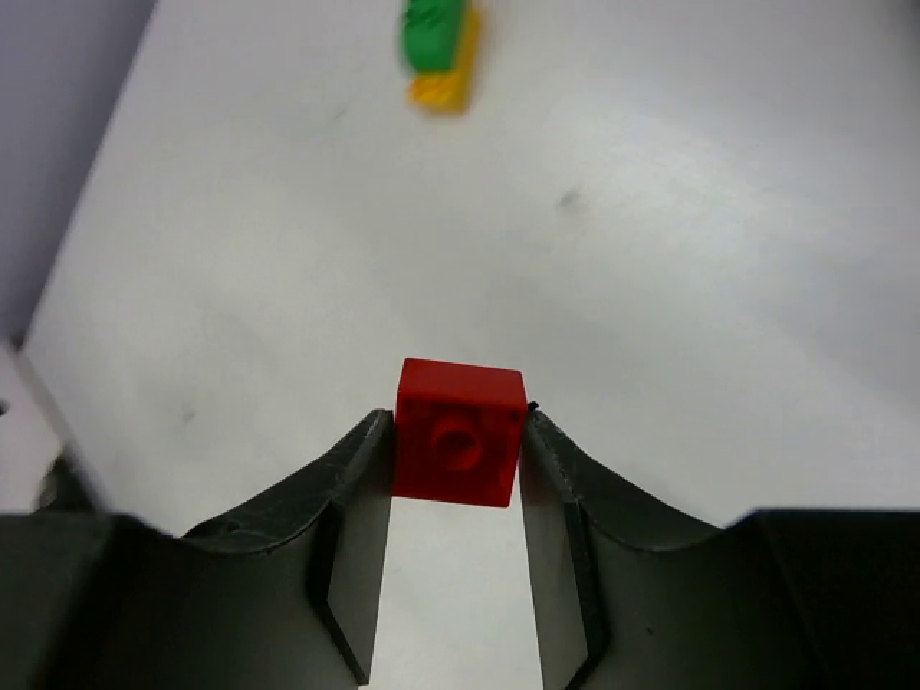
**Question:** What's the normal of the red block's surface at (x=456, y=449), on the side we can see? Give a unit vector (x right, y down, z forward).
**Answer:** (-0.06, 0.40, -0.91)

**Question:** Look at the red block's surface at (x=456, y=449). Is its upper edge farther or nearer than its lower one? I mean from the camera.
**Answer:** nearer

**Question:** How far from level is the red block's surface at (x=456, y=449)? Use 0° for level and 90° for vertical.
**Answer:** 37 degrees

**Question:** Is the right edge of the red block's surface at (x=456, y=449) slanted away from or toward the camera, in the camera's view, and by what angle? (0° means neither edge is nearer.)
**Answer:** 5 degrees toward the camera

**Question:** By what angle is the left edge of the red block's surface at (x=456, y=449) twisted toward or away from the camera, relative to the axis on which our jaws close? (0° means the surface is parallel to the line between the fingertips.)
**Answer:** 3 degrees away from the camera

